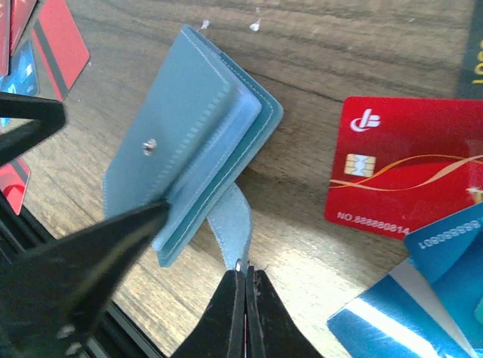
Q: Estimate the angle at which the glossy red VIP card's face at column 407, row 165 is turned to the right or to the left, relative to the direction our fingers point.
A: 34° left
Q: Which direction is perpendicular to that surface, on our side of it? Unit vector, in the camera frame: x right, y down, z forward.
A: [-0.54, 0.02, -0.84]
